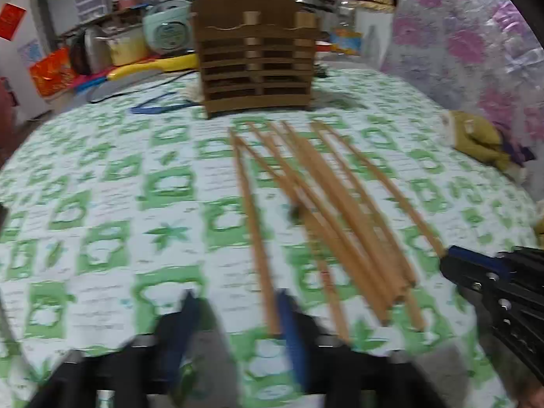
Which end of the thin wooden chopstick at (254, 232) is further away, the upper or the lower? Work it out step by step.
Ends: upper (231, 129); lower (276, 335)
Axis, lower to upper (right, down, forward): (-0.22, -0.69, 0.69)
Result: Upper.
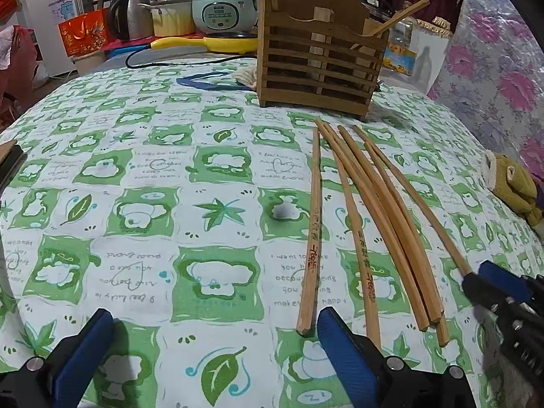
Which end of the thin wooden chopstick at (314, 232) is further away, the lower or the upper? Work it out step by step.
Ends: upper (315, 129); lower (302, 335)
Axis, lower to upper (right, down, forward): (0.15, -0.66, 0.73)
Result: Upper.
